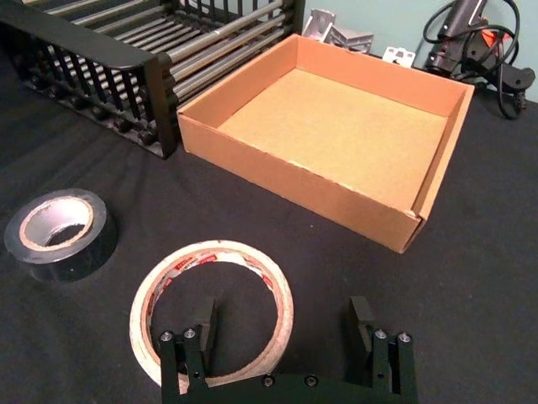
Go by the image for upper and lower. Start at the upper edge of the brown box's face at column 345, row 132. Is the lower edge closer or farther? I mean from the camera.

closer

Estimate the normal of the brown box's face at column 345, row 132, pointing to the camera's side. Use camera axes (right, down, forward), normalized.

(0.03, -0.67, -0.74)

